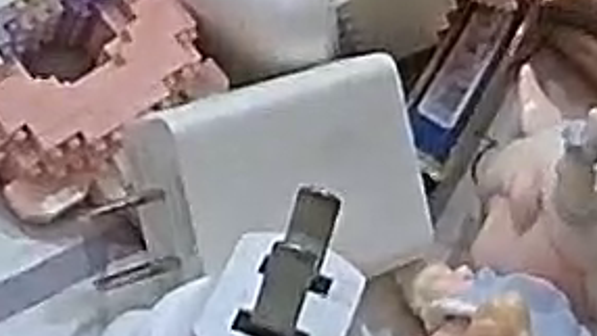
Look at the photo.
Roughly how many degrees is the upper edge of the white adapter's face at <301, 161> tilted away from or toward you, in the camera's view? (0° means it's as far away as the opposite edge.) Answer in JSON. {"direction": "away", "degrees": 2}
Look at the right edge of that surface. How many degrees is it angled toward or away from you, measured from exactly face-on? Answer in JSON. {"direction": "away", "degrees": 31}
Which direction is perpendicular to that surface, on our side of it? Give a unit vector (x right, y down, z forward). (0.51, -0.03, -0.86)
